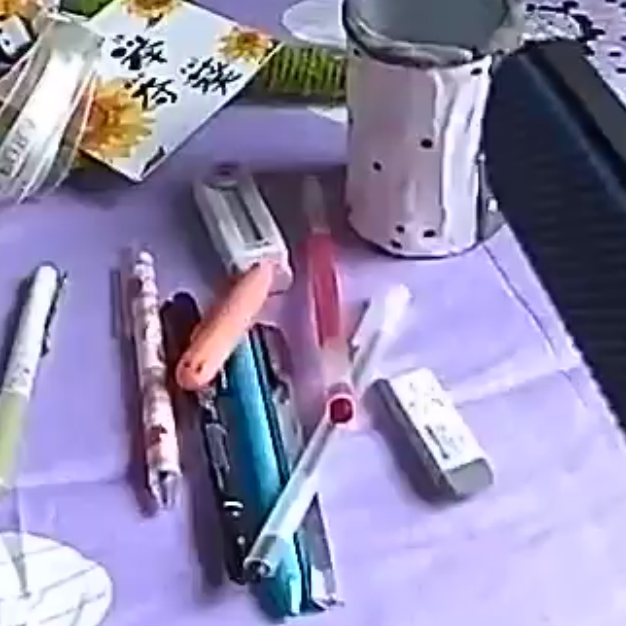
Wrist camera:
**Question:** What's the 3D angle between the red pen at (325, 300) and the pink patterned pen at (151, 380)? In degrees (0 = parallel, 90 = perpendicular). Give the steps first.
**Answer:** Ends: lower (339, 424); upper (309, 176)
Axis, upper to lower (right, down, forward): x=0.08, y=0.65, z=-0.76
Other ends: upper (135, 250); lower (166, 509)
Other axis, lower to upper: x=-0.21, y=-0.67, z=0.71
Result: 8°

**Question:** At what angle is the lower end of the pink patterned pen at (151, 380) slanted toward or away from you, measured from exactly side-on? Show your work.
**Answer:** Ends: lower (166, 509); upper (135, 250)
Axis, upper to lower (right, down, forward): x=0.21, y=0.67, z=-0.71
Result: toward by 44°

